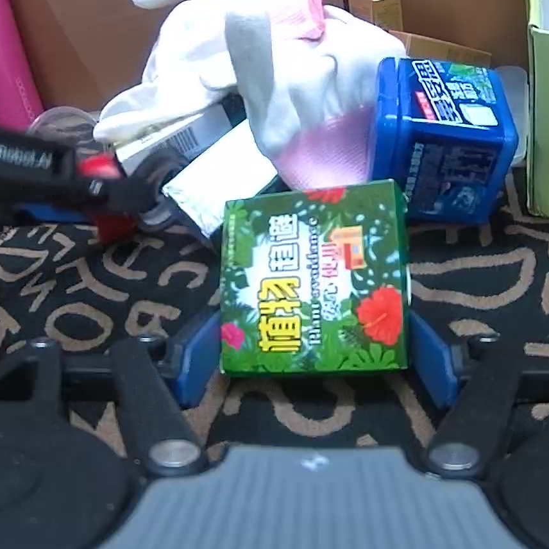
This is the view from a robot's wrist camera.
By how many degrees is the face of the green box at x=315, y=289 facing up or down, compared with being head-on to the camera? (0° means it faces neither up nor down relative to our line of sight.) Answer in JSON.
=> {"direction": "up", "degrees": 11}
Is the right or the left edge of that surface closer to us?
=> The right edge
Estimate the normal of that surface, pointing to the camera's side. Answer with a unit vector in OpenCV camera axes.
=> [-0.33, -0.21, -0.92]
